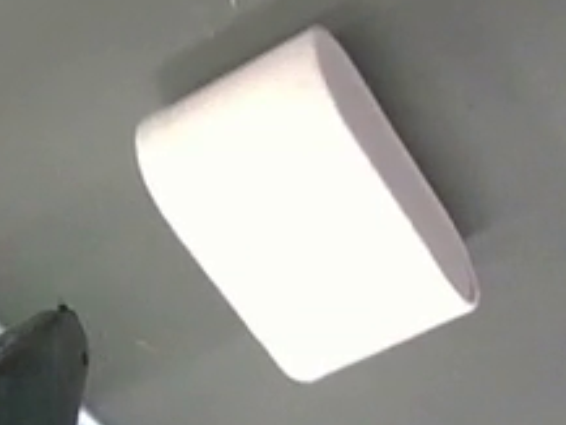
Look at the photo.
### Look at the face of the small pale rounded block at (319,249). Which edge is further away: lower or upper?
Lower.

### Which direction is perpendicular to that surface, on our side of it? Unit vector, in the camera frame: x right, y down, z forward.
[-0.08, 0.49, -0.87]

